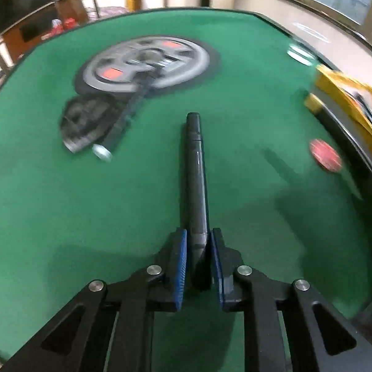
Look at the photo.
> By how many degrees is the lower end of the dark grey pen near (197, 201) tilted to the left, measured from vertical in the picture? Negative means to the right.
-2
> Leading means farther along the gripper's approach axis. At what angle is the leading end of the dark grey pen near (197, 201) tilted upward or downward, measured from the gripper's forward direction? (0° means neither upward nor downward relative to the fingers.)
upward by 46°
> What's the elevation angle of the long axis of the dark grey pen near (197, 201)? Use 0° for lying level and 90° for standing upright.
2°
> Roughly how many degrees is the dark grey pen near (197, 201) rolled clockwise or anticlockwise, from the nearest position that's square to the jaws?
anticlockwise by 3°
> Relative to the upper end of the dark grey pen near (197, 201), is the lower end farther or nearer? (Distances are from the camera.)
nearer
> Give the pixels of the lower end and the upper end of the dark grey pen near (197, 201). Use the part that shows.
(201, 290) and (193, 112)
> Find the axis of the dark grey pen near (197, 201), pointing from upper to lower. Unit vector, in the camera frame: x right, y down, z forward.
[0.01, 0.89, -0.46]
